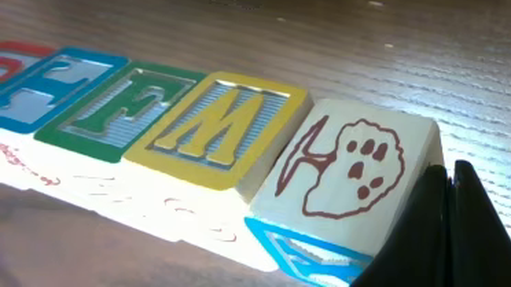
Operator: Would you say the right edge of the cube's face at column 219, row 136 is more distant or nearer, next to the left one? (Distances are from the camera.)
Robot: Nearer
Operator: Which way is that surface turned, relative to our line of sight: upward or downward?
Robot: Up
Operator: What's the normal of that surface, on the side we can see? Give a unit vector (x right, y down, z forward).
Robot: x=-0.37, y=-0.66, z=-0.65
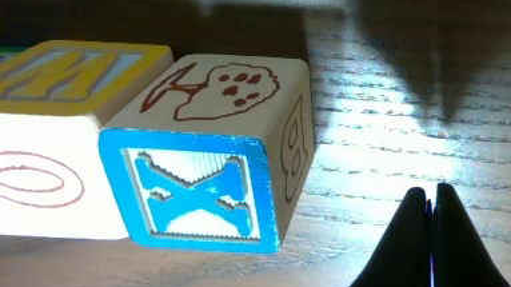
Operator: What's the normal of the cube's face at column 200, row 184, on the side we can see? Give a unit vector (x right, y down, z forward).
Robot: x=-0.33, y=0.56, z=-0.76
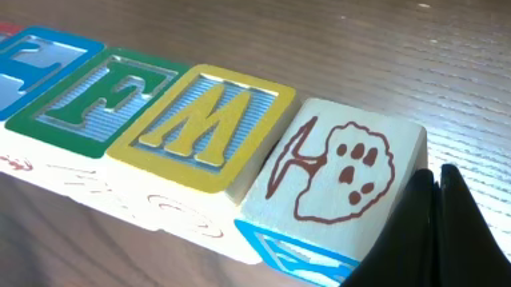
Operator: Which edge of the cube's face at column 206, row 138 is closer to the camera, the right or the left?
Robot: Right
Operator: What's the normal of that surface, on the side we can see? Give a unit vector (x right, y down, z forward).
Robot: x=-0.30, y=-0.61, z=-0.73
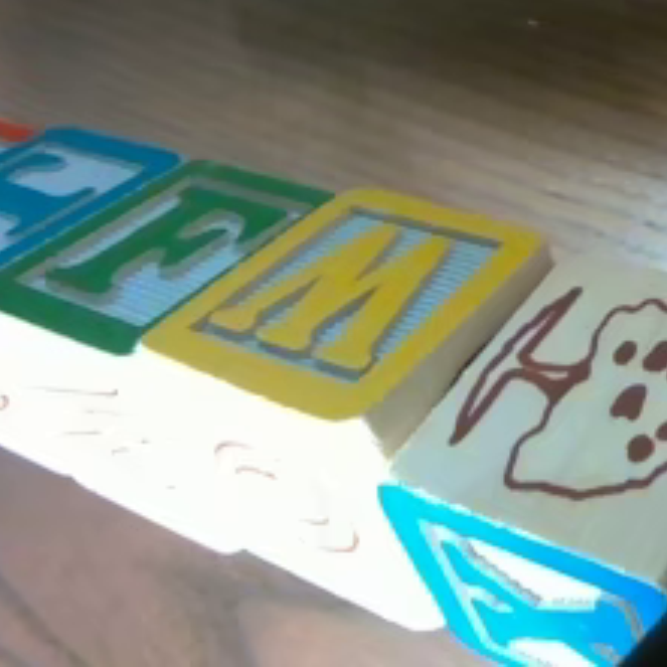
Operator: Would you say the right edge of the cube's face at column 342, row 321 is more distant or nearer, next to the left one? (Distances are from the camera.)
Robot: Nearer
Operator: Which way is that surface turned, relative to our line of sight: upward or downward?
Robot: Up
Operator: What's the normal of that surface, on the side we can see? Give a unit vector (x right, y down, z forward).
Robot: x=-0.33, y=-0.75, z=-0.58
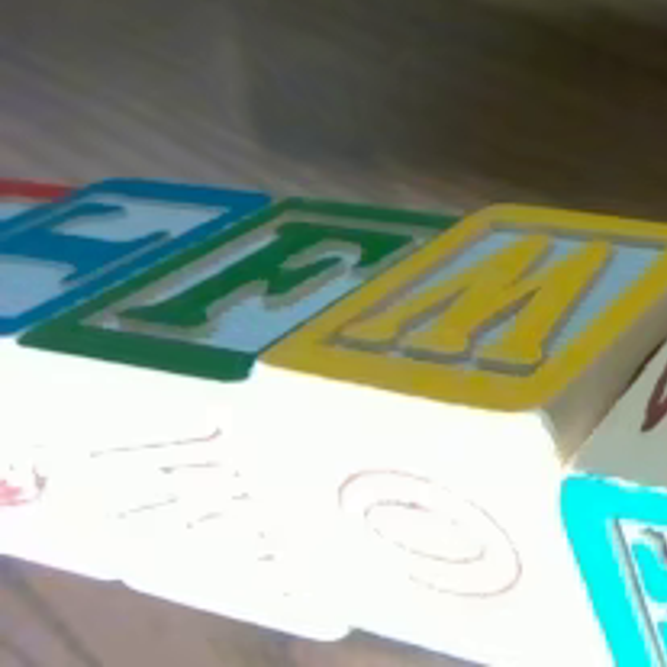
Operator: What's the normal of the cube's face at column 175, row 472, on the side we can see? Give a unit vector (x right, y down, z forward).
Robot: x=-0.70, y=0.52, z=-0.49
